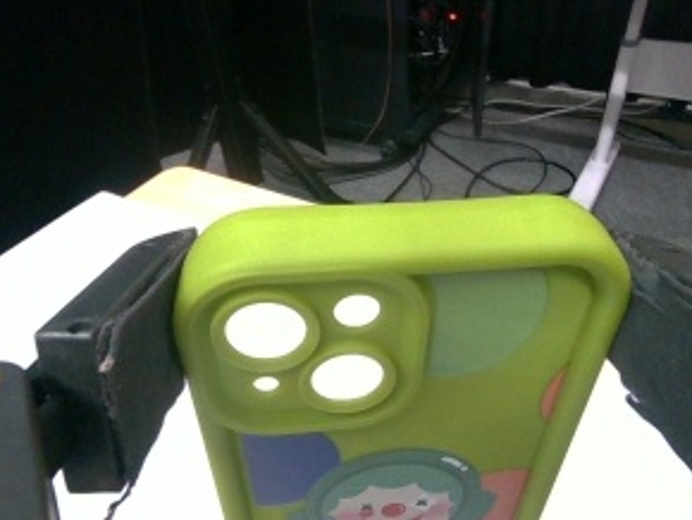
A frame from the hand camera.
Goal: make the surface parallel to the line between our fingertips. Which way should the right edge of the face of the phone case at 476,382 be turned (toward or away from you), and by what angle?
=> Turn it 5° toward me
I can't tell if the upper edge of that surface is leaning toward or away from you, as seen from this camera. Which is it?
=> Toward
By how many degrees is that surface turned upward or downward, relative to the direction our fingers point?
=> 11° down
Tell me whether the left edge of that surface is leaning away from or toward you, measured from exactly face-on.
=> Toward
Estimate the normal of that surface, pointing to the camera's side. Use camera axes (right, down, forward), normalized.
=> x=0.09, y=0.53, z=-0.84
